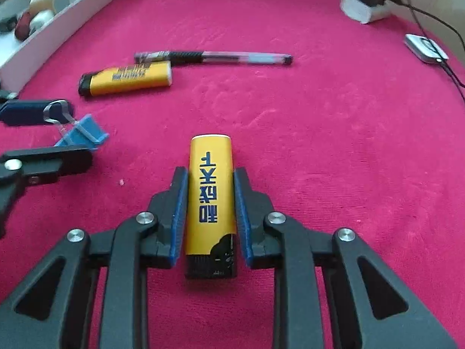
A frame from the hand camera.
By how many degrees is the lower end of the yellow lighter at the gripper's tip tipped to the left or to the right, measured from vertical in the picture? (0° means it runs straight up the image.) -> To the left by 2°
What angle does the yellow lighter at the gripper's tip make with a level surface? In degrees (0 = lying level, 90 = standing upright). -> 4°
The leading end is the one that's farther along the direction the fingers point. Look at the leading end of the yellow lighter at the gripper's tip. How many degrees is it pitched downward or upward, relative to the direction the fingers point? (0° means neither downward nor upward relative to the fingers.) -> Upward by 39°
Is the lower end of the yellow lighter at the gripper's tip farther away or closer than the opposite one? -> Closer
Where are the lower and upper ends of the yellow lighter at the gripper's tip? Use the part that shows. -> column 208, row 278 and column 212, row 134
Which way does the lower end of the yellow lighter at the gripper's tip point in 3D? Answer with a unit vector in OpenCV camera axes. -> (0.02, 0.93, -0.36)
